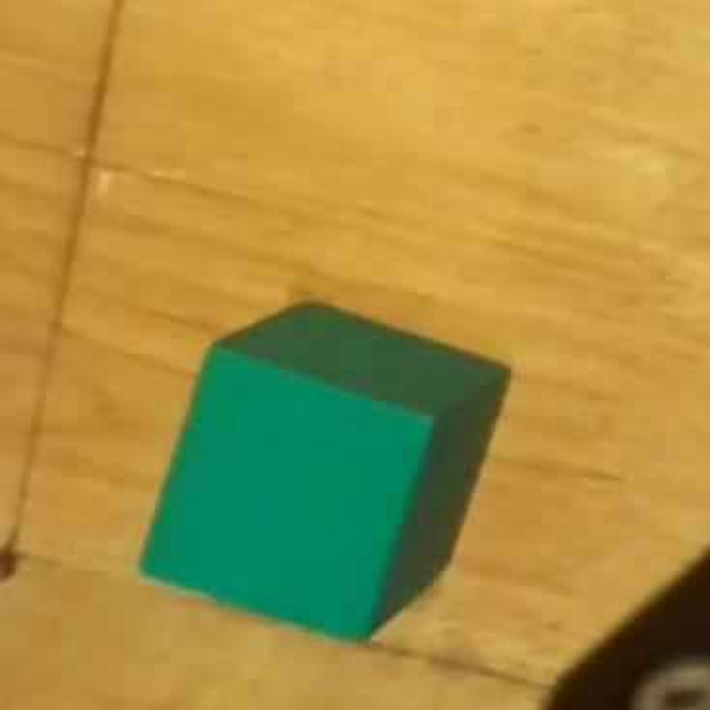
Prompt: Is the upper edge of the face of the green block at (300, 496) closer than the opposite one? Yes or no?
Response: yes

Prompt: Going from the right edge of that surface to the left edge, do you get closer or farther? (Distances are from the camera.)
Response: farther

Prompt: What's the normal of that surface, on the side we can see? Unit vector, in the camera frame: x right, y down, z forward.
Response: [-0.48, 0.28, -0.84]

